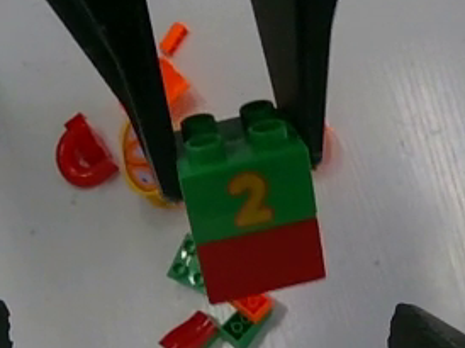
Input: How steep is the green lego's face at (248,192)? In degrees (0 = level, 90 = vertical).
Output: 51 deg
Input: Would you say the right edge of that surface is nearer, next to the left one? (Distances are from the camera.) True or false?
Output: false
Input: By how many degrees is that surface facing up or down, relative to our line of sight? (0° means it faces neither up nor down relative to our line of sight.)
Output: 25 deg down
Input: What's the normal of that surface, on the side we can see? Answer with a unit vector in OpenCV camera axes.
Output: (0.15, 0.39, -0.91)
